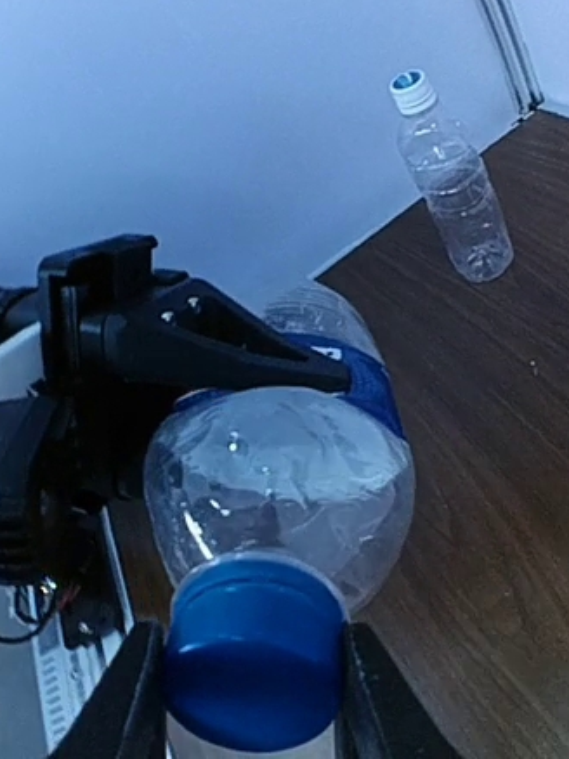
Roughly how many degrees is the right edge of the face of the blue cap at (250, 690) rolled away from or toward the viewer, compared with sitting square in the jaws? Toward the viewer by 4°
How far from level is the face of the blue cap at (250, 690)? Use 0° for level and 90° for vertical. 59°
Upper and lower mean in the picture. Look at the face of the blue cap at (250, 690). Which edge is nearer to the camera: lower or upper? The upper edge
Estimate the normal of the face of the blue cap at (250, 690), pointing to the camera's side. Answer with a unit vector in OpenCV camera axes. [-0.01, 0.24, -0.97]
